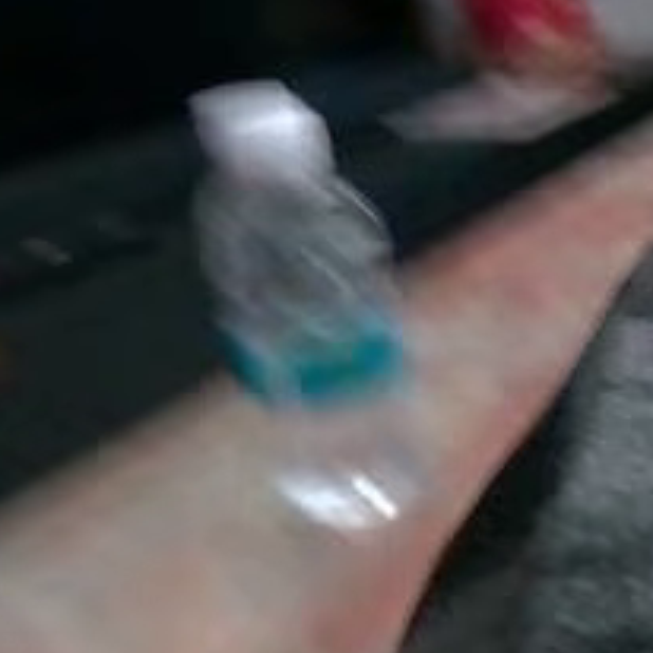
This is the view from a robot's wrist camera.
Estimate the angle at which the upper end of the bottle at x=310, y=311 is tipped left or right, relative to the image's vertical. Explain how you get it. Ends: upper x=250, y=84; lower x=367, y=530
Result: 15 deg left.
